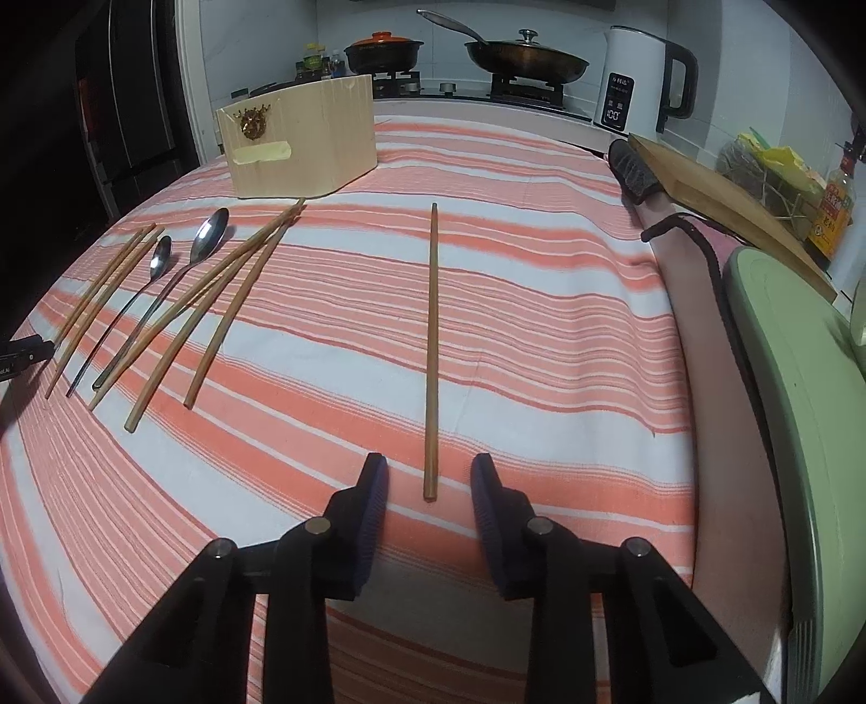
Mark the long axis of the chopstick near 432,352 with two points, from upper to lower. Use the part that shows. 434,203 and 429,501
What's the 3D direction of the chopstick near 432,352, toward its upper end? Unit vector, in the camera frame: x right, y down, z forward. [0.01, -0.75, 0.66]
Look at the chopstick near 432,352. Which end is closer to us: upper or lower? the lower end
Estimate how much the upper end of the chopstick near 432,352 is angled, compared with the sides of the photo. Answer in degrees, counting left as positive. -1
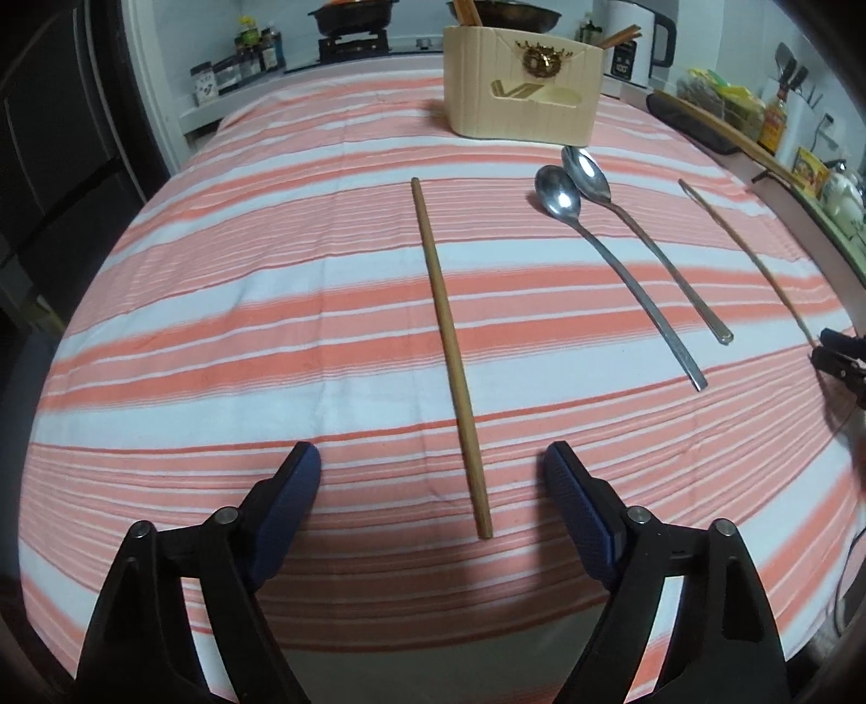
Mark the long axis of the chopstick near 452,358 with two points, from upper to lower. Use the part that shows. 413,178 and 487,538
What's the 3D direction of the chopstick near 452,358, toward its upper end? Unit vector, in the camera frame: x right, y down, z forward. [-0.14, -0.82, 0.55]
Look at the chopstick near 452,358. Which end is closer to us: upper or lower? the lower end
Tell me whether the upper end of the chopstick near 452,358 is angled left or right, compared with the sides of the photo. left
